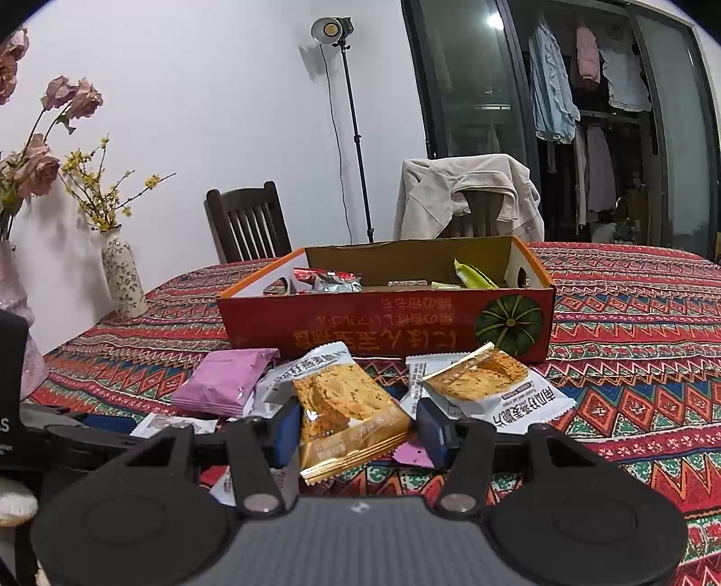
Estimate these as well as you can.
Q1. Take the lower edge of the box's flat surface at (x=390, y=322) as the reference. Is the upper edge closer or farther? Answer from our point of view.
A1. closer

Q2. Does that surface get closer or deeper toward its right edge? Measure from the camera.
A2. closer

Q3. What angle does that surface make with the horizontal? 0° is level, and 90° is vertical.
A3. 87°

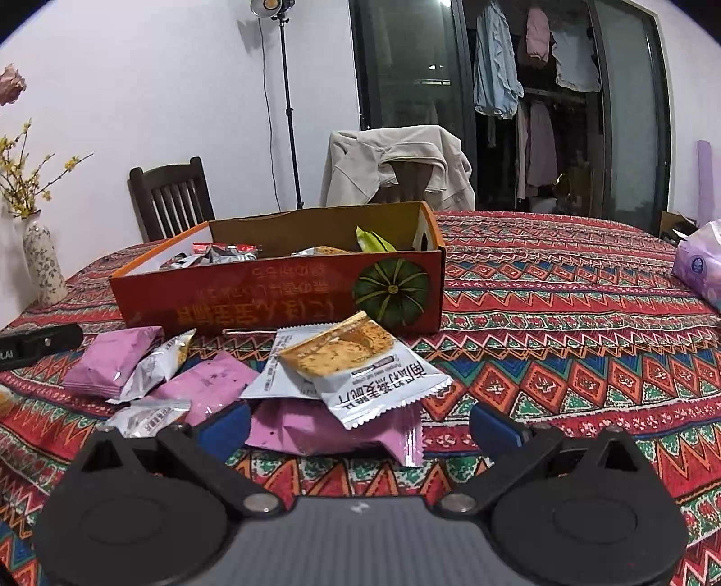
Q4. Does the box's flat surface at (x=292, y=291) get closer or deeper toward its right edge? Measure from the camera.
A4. closer

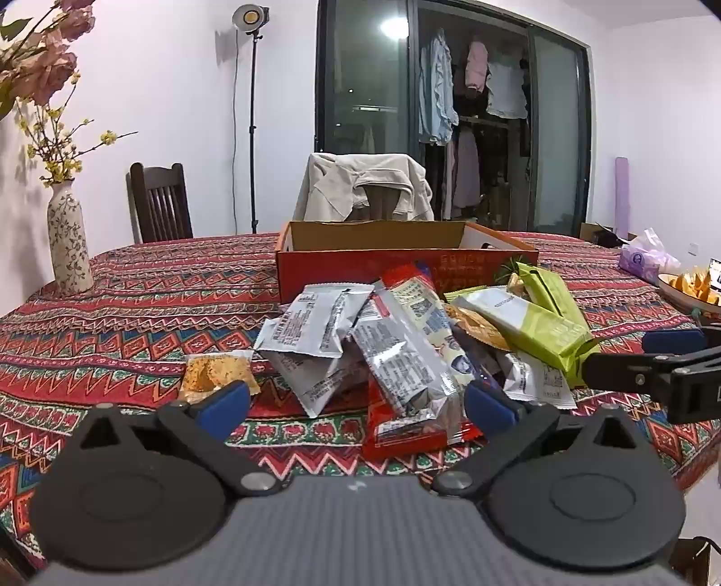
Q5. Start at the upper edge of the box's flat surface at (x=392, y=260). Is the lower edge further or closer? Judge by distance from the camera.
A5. further

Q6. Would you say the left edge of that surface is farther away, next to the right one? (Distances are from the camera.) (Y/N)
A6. N

